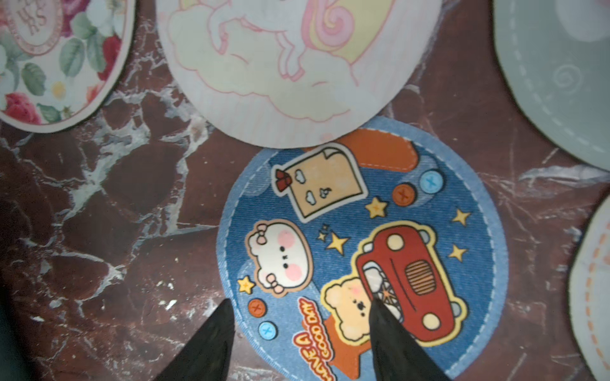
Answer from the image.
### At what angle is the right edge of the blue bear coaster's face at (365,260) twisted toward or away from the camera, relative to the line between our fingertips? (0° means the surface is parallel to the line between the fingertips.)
9 degrees toward

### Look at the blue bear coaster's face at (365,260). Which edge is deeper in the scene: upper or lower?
Lower

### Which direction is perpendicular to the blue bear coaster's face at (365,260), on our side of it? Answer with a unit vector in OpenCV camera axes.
x=-0.14, y=0.11, z=-0.98

